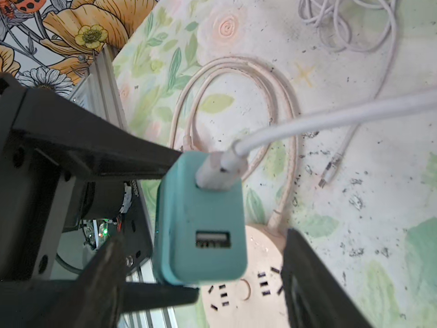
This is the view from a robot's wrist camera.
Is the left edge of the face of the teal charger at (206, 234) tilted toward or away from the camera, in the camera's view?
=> toward
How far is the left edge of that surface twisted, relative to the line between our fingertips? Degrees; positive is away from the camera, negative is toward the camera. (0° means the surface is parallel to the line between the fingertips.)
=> -14
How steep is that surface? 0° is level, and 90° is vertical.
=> 56 deg
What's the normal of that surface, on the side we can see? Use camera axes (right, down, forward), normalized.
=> (0.30, -0.28, -0.91)
